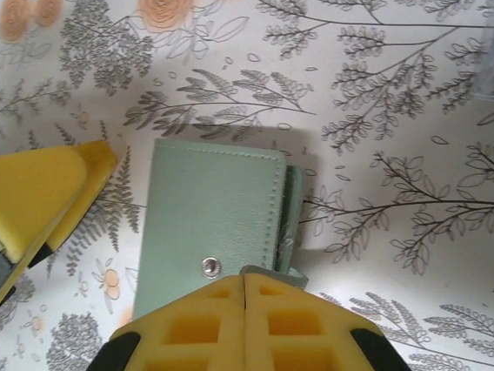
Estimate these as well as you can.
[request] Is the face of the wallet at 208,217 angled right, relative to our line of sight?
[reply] No
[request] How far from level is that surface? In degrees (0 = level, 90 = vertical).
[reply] 3°
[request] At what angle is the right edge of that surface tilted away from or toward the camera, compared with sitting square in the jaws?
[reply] 28° toward the camera
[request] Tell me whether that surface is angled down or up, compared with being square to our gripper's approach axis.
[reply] Up
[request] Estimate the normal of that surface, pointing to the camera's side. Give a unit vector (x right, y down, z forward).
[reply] [-0.45, -0.03, -0.89]
